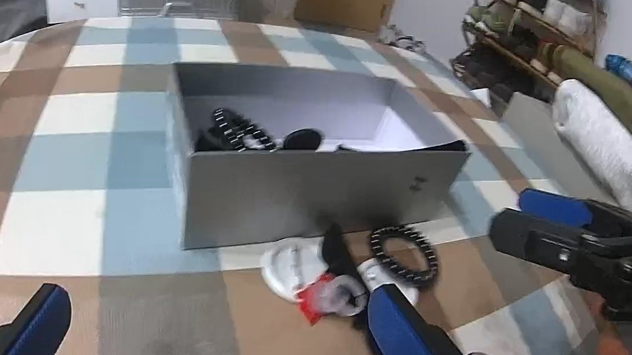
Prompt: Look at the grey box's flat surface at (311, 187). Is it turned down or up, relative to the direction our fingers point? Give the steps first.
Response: Normal (right, down, forward): x=0.39, y=0.66, z=-0.65
Fingers: x=-0.27, y=-0.23, z=0.93
Result: Down

